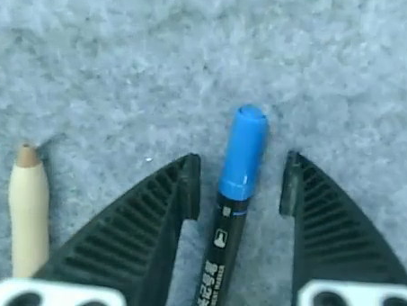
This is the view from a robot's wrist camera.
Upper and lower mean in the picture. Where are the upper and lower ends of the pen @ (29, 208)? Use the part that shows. (28, 144) and (30, 276)
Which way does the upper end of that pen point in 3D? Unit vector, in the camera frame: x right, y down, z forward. (0.12, -0.88, -0.46)
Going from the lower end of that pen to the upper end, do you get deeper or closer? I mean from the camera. Closer.
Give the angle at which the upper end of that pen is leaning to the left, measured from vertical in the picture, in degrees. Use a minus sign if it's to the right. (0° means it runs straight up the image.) 1
